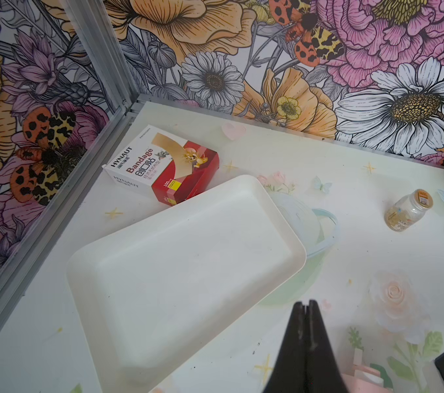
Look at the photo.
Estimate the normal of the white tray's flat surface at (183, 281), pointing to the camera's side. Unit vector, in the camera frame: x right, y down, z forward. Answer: [-0.06, -0.51, -0.86]
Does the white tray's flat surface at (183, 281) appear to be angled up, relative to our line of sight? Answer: Yep.
